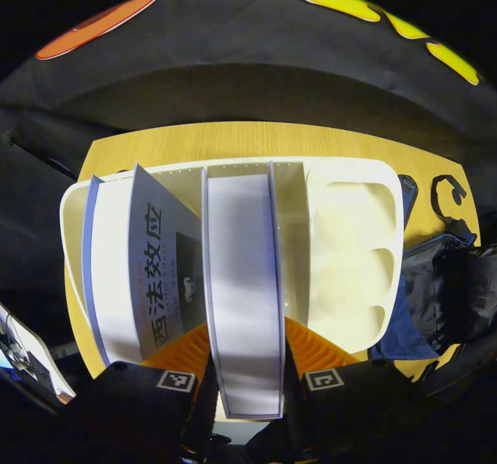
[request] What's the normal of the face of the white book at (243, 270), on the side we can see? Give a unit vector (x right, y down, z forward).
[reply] (-0.03, -0.14, -0.99)
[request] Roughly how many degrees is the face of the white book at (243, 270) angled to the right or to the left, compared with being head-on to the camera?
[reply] 3° left
